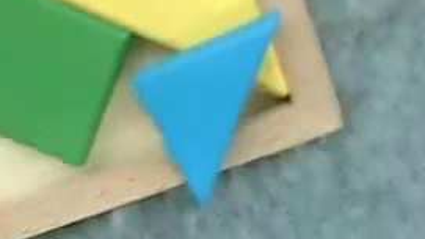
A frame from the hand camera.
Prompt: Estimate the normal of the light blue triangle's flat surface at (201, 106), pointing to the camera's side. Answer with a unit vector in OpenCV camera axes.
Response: x=-0.10, y=0.39, z=-0.92

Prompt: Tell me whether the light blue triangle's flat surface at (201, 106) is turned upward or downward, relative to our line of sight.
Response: downward

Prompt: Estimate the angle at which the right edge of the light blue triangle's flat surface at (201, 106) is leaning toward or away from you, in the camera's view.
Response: toward me by 7°

